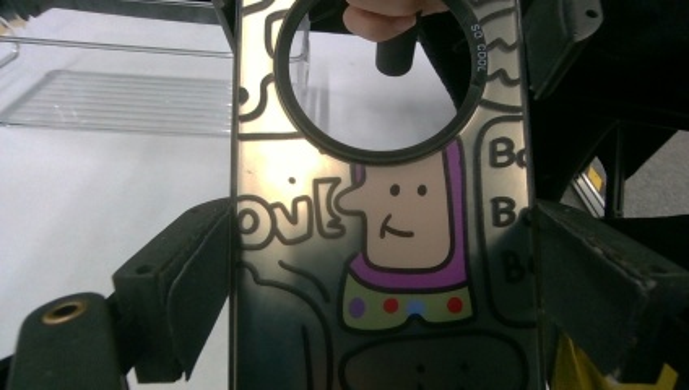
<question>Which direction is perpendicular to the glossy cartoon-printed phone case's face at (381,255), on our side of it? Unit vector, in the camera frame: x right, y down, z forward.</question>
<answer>[-0.01, -0.10, -0.99]</answer>
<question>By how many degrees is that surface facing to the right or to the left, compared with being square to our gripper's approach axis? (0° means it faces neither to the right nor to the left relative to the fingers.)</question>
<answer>0°.</answer>
